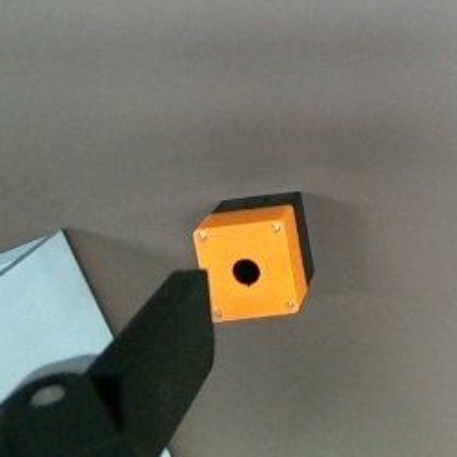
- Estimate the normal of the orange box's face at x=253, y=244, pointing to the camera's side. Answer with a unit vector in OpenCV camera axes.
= x=-0.30, y=0.38, z=-0.87
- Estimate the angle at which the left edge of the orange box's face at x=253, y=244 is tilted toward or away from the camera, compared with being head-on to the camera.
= 17° away
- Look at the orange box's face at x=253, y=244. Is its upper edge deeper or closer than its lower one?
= closer
